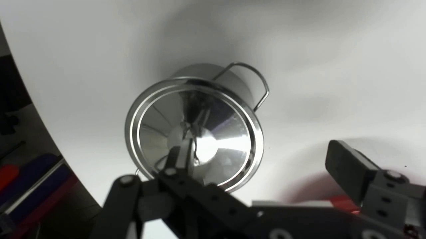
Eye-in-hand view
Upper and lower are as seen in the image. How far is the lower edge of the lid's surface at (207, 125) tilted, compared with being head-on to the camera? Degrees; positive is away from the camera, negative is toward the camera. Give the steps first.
Normal (right, down, forward): [-0.13, 0.32, -0.94]
Result: 20

